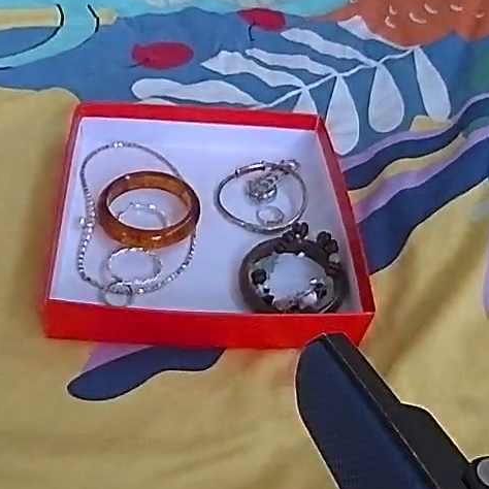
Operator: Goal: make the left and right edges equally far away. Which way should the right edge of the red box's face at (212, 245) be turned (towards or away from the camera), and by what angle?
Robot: turn it 8 degrees towards the camera
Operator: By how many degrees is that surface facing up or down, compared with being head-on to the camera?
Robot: 43 degrees up
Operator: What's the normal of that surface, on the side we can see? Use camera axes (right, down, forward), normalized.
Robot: [0.14, -0.67, -0.73]
